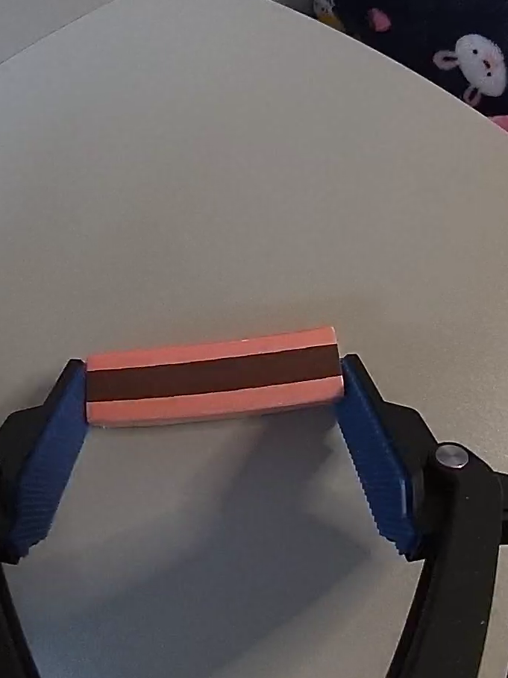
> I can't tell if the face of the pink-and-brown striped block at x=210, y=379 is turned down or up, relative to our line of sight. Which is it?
Up
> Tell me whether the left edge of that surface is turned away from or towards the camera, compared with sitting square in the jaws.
Away
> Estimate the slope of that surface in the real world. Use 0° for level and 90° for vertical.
3°
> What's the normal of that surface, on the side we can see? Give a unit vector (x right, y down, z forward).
(-0.06, -0.29, -0.95)
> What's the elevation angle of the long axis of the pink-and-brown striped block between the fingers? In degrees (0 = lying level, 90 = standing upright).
1°
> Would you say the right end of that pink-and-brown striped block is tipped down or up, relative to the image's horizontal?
Up
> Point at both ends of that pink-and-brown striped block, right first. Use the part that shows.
x=340, y=360 and x=84, y=397
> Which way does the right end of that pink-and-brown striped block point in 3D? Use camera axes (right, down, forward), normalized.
(0.99, -0.16, -0.02)
